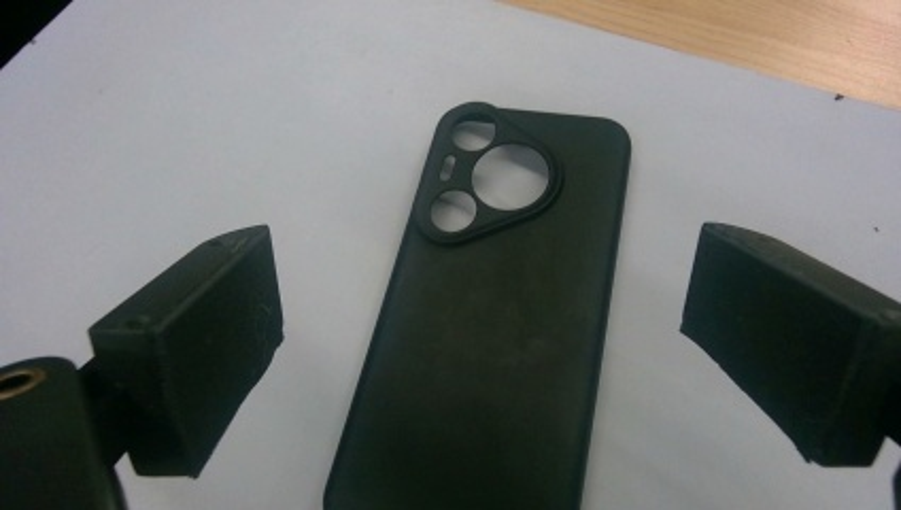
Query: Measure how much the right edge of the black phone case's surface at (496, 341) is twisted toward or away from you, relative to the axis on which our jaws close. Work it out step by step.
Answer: Normal (right, down, forward): [-0.17, -0.36, -0.92]
Line between the fingertips: [1.00, 0.01, 0.01]
Result: toward me by 10 degrees
